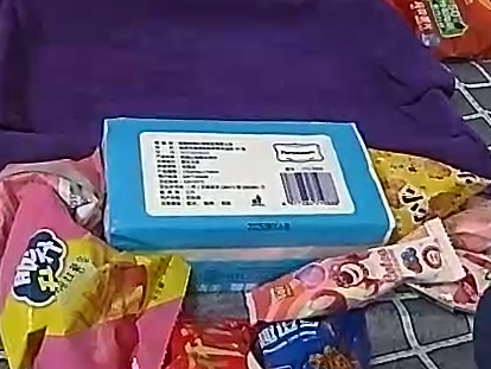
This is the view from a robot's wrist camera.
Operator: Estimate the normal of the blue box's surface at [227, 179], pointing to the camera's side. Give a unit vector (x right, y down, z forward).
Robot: [0.17, -0.69, -0.71]
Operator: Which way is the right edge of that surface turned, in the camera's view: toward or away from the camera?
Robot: Away from the camera
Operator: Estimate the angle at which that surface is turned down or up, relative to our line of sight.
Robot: Up by 44 degrees
